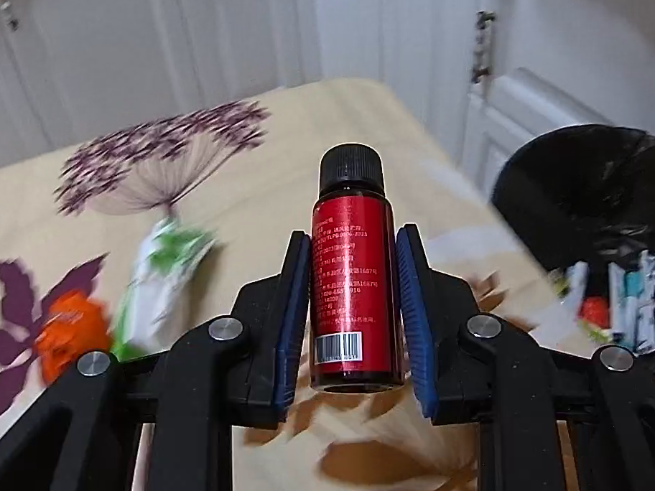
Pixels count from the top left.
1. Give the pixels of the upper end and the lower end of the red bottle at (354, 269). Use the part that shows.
(347, 144) and (361, 392)
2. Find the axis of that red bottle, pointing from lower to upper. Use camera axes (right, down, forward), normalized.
(-0.02, -0.92, 0.40)
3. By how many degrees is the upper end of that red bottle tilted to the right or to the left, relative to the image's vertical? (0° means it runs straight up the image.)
3° to the left
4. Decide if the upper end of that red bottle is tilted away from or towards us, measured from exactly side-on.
Away from us
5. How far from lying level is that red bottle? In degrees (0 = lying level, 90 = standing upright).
14°
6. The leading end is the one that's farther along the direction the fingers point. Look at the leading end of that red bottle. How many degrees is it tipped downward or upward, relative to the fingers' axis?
37° upward
